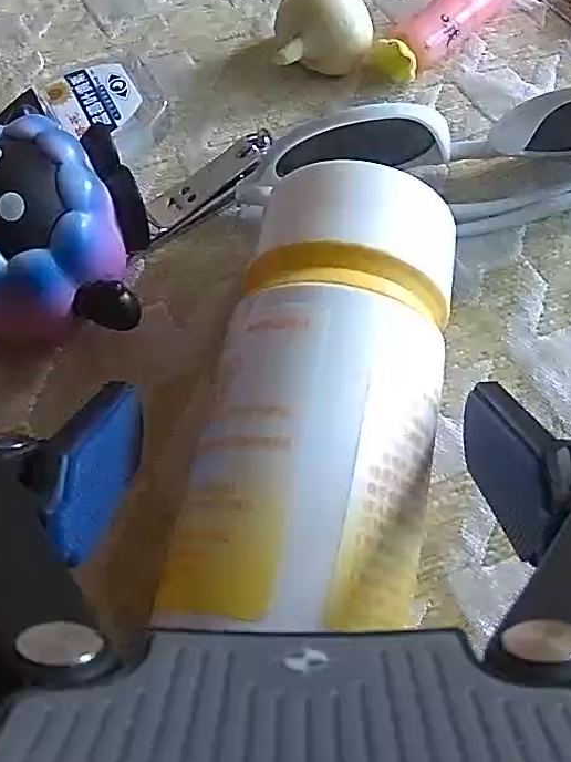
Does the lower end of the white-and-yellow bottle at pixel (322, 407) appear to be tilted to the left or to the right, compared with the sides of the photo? to the left
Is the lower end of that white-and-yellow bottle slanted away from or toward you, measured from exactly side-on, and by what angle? toward me by 28°
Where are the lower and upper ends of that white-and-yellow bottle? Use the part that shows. (283, 652) and (358, 160)
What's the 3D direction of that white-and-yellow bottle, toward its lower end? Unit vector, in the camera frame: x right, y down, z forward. x=-0.16, y=0.88, z=-0.45
